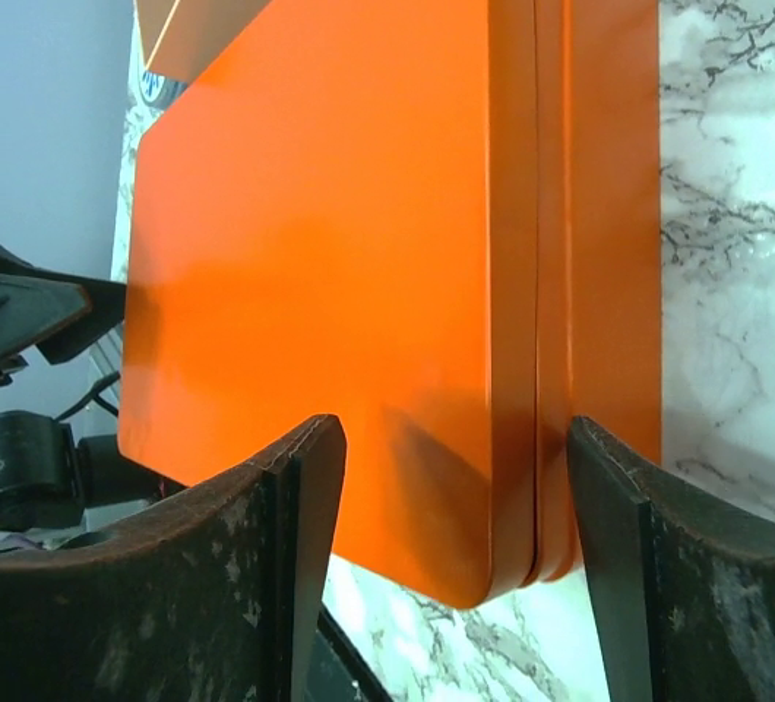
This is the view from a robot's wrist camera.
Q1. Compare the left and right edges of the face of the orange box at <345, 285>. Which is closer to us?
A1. right

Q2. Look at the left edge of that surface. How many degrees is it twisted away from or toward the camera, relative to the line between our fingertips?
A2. 44 degrees away

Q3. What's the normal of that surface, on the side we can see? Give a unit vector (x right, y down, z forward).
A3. (-0.80, -0.01, -0.60)

